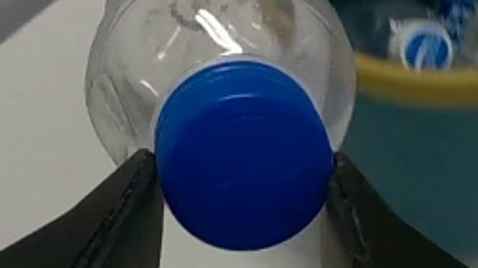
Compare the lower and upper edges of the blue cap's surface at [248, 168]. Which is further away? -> Lower
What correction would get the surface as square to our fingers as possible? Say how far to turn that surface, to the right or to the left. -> Turn it left by 5°
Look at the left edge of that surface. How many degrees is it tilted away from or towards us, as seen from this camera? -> Towards by 3°
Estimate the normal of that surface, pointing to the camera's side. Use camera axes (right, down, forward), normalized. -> [0.03, 0.35, -0.94]
